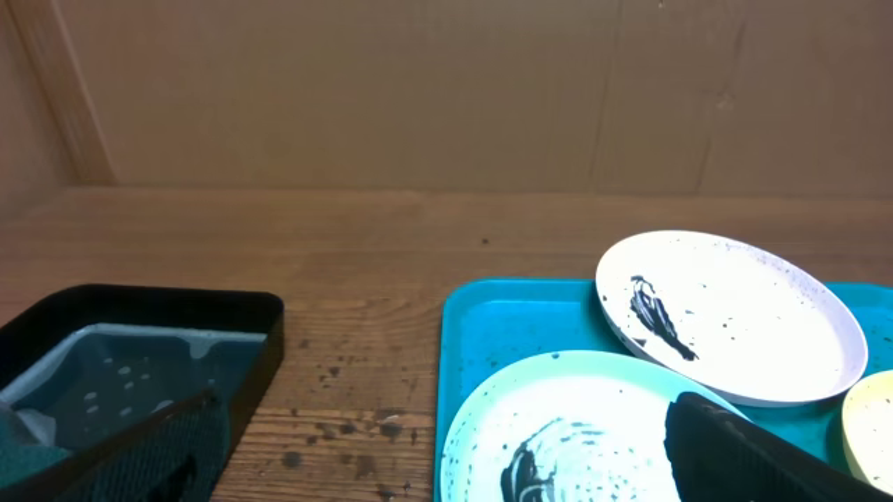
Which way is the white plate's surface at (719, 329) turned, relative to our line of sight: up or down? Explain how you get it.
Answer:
Normal (right, down, forward): [0.02, -0.78, -0.63]
Result: Up.
